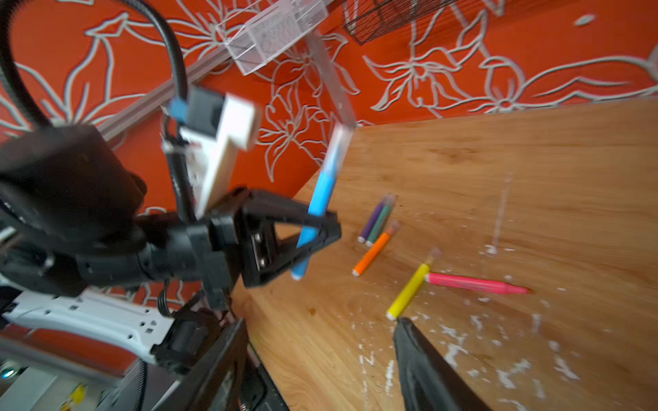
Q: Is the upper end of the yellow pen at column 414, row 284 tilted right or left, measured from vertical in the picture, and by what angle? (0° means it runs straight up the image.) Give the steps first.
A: Ends: upper column 438, row 248; lower column 389, row 320
Result: 34 degrees right
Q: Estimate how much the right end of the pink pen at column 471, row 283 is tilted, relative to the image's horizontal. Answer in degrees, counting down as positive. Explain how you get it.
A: Ends: right column 528, row 291; left column 425, row 277
Result: 8
